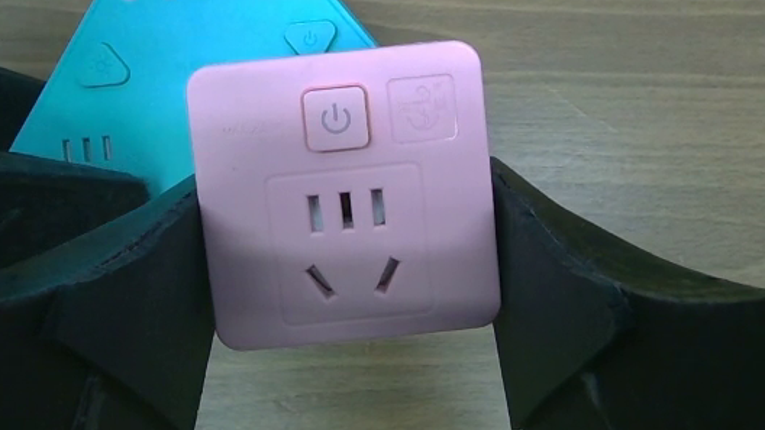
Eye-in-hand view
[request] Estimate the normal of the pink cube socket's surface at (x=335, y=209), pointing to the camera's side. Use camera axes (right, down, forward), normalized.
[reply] [-0.02, 0.23, -0.97]
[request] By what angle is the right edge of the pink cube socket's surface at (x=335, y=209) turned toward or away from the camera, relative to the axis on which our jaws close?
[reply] toward the camera by 1 degree
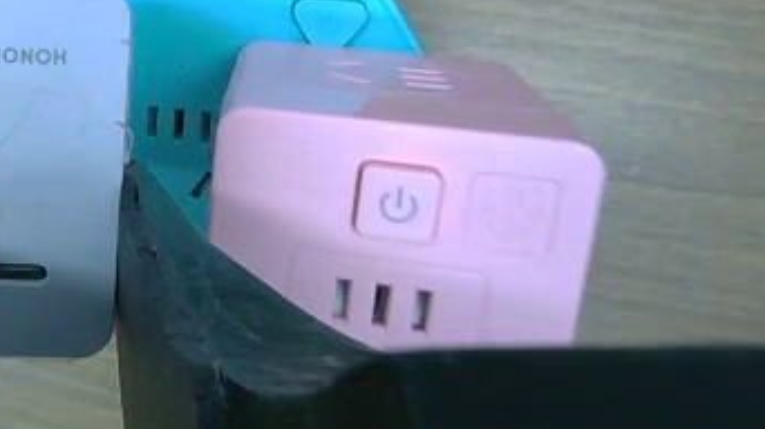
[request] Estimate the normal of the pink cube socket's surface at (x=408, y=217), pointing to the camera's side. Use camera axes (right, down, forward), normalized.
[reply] [0.08, 0.37, -0.93]
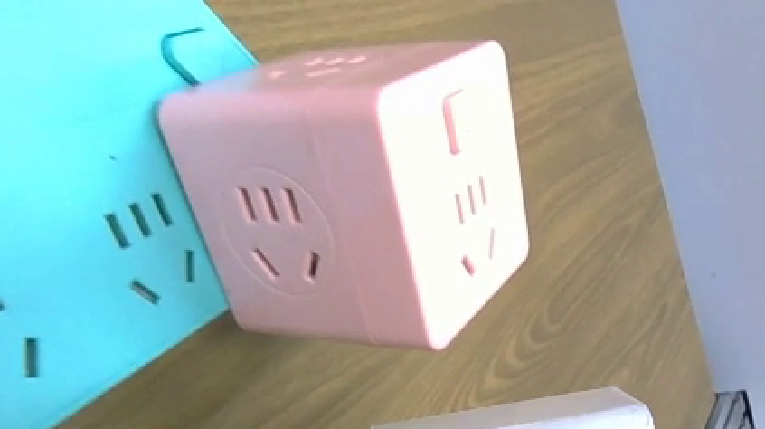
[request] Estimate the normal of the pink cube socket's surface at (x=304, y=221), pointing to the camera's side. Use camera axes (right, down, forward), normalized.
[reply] [-0.53, 0.36, -0.77]
